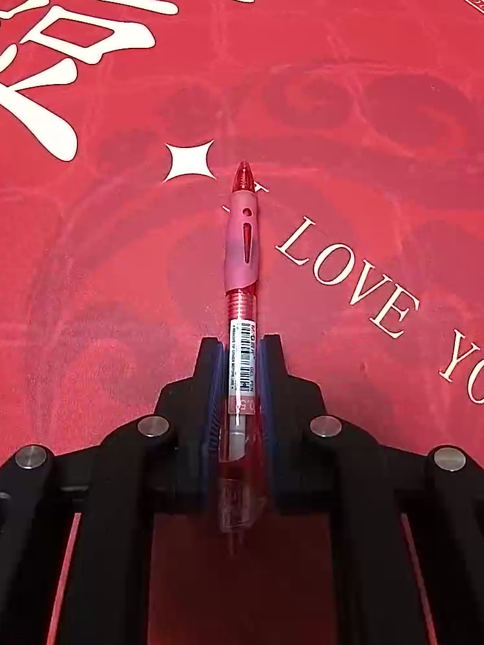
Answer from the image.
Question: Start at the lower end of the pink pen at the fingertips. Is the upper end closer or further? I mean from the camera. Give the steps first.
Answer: Ends: upper 243,161; lower 240,531
Axis, lower to upper (right, down, forward): [0.01, -0.96, 0.28]
Result: further

